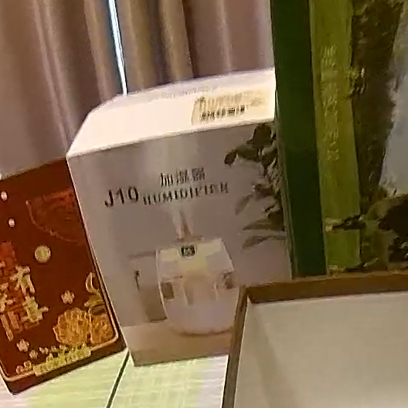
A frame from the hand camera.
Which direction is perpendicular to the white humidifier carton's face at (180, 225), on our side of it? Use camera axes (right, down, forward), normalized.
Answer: [-0.10, 0.44, -0.89]
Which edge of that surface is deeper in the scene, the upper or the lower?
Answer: lower
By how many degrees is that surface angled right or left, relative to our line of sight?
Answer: 8 degrees left
